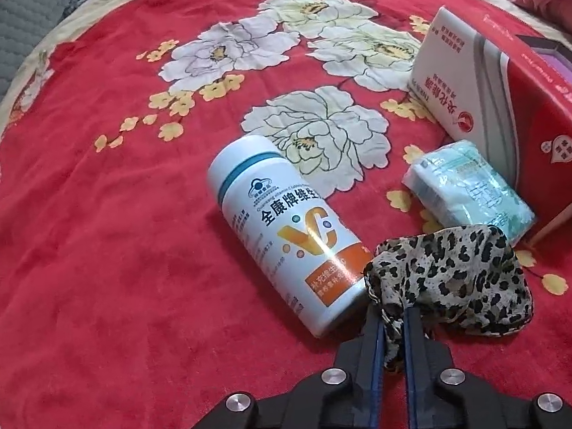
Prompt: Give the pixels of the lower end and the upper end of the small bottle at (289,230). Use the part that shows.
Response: (353,314) and (231,143)

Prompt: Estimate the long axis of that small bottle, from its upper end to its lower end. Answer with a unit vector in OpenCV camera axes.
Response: x=0.53, y=0.72, z=-0.45

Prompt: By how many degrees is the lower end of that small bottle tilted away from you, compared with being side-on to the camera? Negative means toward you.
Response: -27

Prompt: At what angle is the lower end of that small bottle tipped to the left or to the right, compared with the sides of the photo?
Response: 36° right

